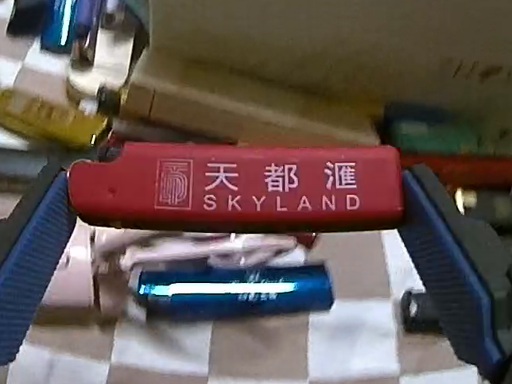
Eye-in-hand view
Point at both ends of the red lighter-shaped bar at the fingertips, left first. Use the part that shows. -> (x=68, y=183) and (x=402, y=185)
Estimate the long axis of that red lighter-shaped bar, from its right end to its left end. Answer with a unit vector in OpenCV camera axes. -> [-1.00, 0.00, 0.06]
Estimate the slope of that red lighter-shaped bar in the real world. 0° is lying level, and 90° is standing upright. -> 13°
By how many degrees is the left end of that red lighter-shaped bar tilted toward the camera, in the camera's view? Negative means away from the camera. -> -7
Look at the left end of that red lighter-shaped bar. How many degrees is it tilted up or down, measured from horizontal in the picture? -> 0°
